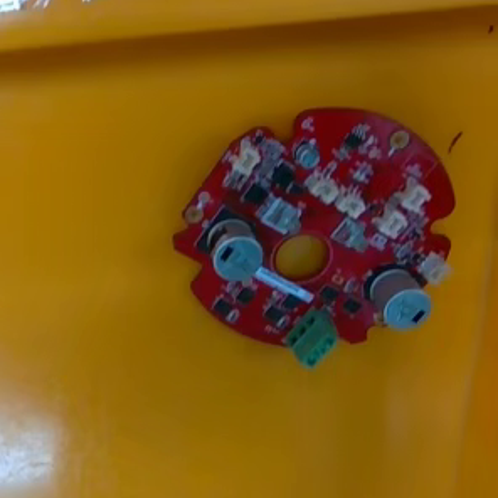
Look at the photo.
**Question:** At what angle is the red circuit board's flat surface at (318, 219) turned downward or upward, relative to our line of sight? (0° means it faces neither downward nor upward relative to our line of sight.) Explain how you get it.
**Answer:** Normal (right, down, forward): [0.20, 0.46, -0.86]
Result: Down by 26 degrees.

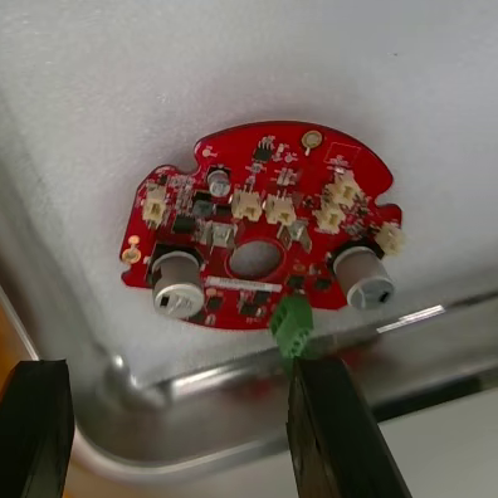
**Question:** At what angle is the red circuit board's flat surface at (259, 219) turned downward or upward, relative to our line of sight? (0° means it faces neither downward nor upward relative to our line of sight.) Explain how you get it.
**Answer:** Normal (right, down, forward): [0.20, 0.68, -0.70]
Result: Down by 41 degrees.

